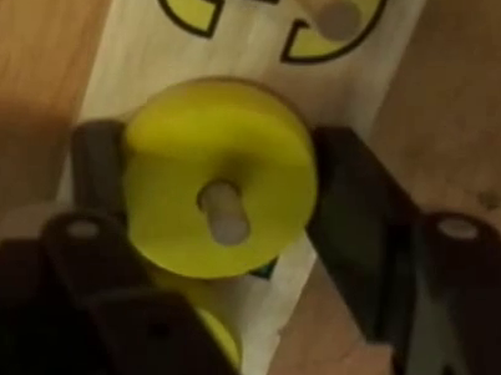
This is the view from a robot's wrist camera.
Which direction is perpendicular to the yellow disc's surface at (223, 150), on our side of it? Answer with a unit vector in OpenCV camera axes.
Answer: [0.11, 0.43, -0.90]
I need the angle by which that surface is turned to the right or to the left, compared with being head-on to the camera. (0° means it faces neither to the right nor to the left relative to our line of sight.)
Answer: right by 6 degrees
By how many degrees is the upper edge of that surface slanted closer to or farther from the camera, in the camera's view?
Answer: closer by 23 degrees
